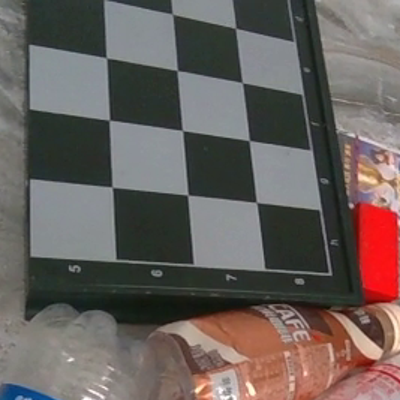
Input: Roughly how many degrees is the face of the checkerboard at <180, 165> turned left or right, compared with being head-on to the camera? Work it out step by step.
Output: Normal (right, down, forward): (0.31, -0.50, -0.81)
Result: right by 19 degrees
